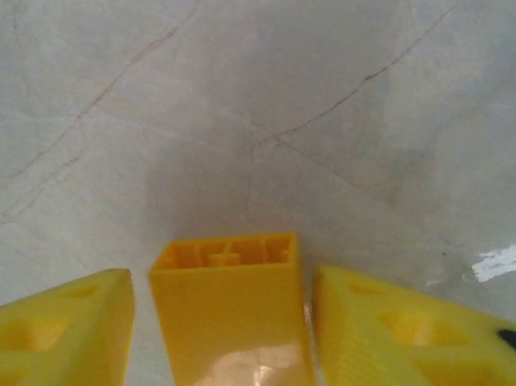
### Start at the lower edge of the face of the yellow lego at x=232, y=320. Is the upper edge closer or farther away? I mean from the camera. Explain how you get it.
Normal (right, down, forward): (-0.09, 0.36, -0.93)
Result: closer

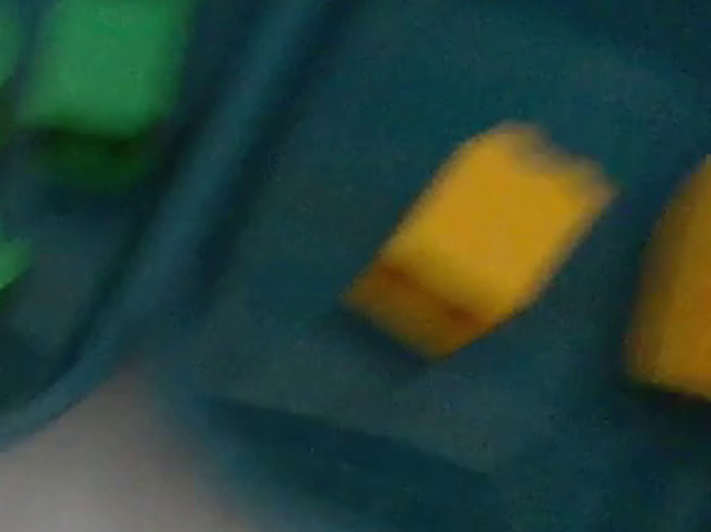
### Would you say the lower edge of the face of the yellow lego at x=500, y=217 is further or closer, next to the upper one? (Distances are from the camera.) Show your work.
Normal (right, down, forward): (0.31, -0.35, -0.88)
Result: closer

